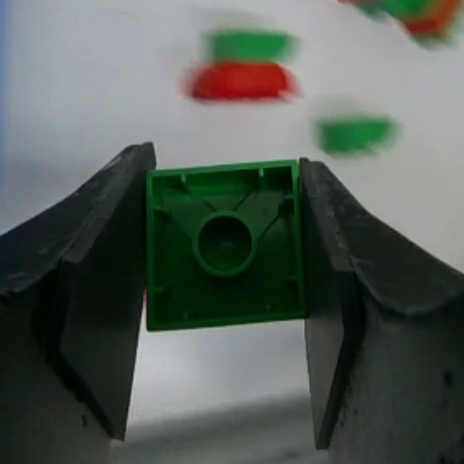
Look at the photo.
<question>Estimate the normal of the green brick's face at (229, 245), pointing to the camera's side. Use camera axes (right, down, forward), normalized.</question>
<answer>(0.00, -0.10, -0.99)</answer>
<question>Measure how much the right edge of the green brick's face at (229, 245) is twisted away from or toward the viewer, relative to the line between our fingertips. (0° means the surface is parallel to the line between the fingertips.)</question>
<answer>2 degrees away from the viewer</answer>
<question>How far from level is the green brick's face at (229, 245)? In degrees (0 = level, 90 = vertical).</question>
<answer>36 degrees</answer>
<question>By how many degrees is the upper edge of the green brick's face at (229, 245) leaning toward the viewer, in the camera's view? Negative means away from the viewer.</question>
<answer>-5</answer>
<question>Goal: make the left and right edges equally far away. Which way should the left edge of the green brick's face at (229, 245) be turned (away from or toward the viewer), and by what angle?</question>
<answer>0 degrees</answer>
